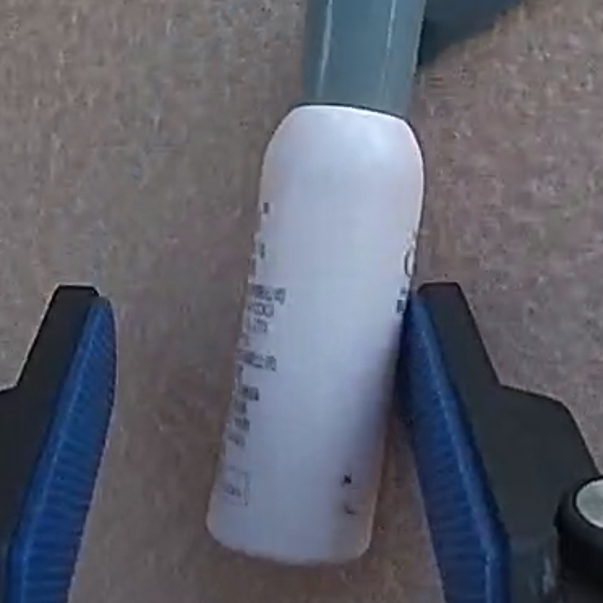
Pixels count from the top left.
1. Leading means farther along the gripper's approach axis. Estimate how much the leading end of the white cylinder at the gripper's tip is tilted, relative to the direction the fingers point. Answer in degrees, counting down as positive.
-68
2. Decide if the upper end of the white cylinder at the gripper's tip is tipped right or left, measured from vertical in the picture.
Right.
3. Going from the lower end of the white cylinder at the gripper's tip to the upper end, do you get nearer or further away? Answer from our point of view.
Nearer.
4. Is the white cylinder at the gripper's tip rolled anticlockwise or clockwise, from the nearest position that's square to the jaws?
Clockwise.
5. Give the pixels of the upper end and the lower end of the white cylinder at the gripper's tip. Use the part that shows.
352,107 and 283,562
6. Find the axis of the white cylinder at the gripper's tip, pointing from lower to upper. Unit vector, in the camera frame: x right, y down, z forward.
[0.14, -0.98, -0.11]
